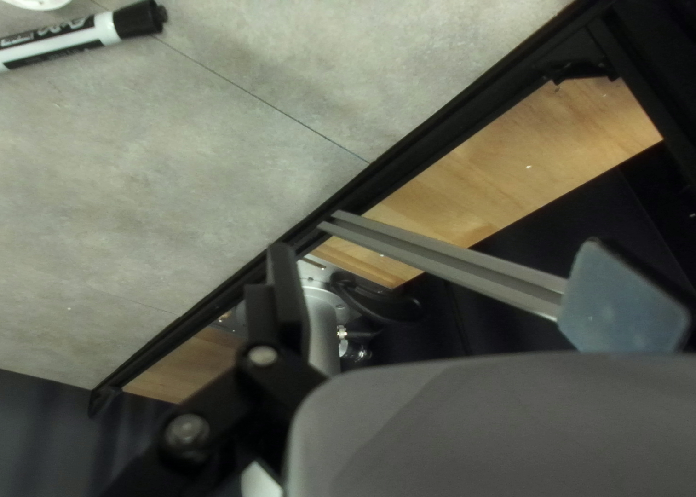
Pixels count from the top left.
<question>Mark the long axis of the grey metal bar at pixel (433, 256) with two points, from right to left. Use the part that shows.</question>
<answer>(564, 302) and (322, 216)</answer>
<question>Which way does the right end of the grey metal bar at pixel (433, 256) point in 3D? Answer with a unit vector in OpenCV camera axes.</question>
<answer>(0.61, 0.26, -0.75)</answer>
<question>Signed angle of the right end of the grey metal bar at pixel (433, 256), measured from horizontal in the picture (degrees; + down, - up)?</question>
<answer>20</answer>
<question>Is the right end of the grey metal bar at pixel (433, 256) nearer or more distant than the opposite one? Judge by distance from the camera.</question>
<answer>Nearer.</answer>
